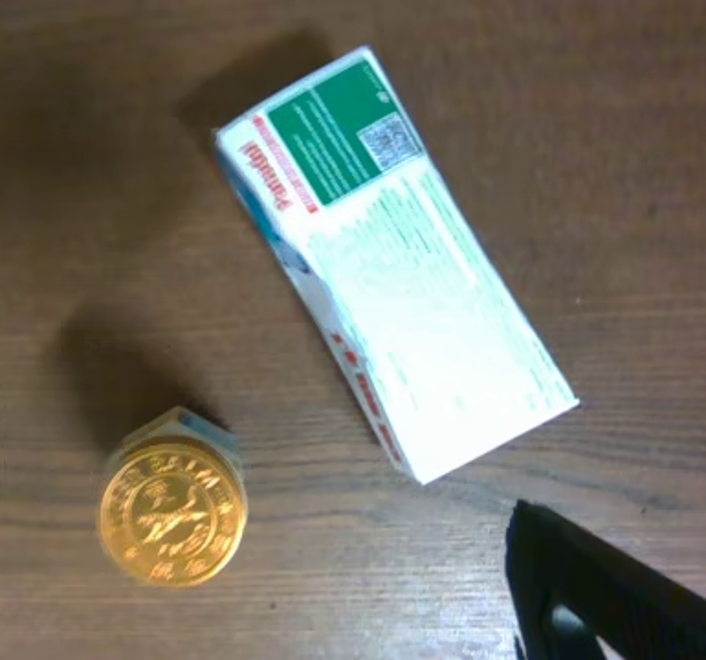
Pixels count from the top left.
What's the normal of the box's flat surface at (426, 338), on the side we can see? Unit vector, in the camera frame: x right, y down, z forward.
[0.20, 0.06, -0.98]
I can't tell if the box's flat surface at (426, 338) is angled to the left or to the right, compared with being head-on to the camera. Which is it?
Right
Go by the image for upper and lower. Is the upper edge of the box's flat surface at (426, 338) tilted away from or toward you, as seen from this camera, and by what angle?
Toward by 4°
